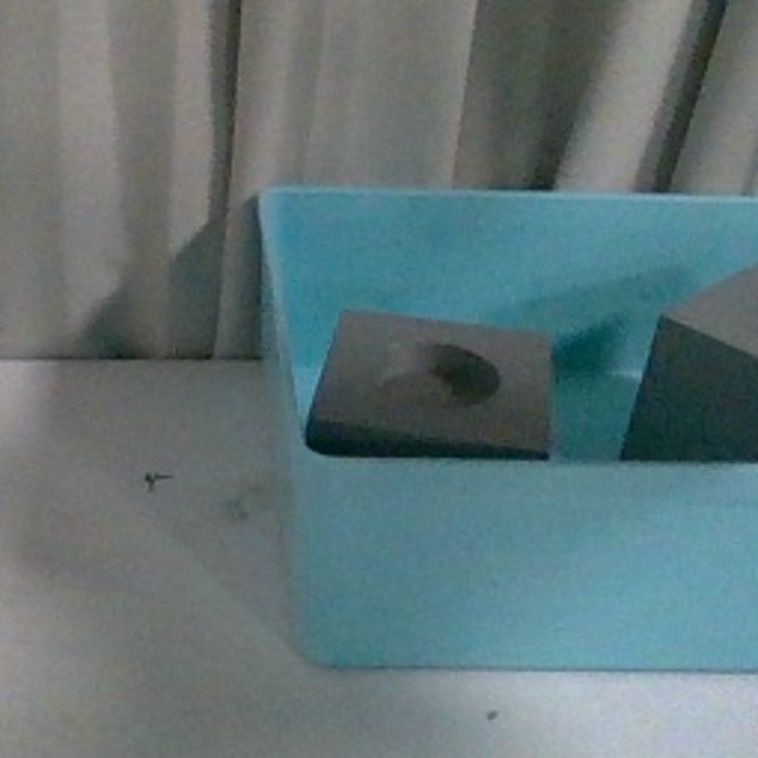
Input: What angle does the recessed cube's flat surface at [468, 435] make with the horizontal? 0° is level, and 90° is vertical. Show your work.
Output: Normal (right, down, forward): x=0.07, y=-0.84, z=-0.53
Up: x=0.11, y=-0.84, z=-0.52
Result: 2 degrees
